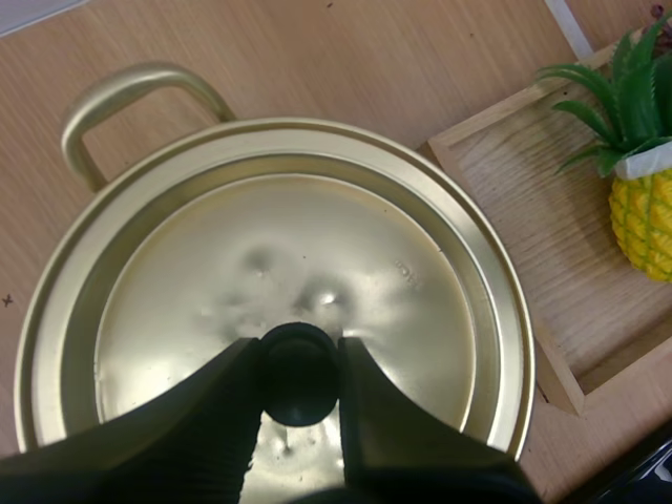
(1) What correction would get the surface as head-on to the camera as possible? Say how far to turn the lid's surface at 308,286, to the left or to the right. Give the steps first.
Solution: Normal (right, down, forward): [0.11, -0.05, -0.99]
Result: turn it 2 degrees to the left
